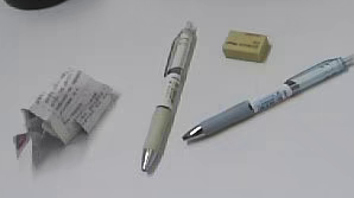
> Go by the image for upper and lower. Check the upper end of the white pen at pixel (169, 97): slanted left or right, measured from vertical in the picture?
right
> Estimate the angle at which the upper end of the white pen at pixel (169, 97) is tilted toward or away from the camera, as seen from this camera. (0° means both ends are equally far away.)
37 deg away
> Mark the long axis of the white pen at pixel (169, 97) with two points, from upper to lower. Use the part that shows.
(190, 22) and (146, 172)
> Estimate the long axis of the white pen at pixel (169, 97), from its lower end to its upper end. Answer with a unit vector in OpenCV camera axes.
[0.22, -0.77, 0.59]
